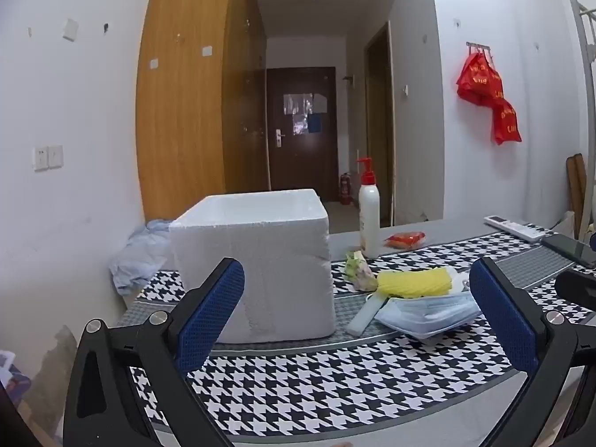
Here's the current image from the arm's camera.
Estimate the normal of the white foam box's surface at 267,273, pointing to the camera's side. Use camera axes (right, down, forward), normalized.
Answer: (0.06, 0.30, -0.95)
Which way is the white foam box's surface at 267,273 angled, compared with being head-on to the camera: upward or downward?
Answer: Downward
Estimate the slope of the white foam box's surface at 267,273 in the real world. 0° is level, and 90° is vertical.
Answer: 89°
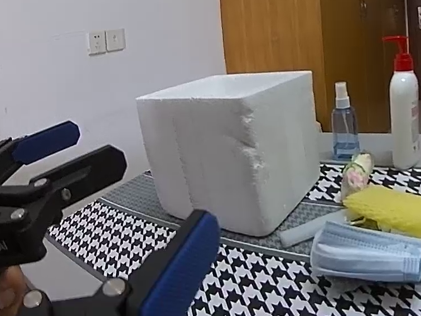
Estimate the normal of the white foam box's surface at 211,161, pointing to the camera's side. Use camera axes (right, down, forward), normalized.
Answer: (-0.61, 0.37, -0.71)
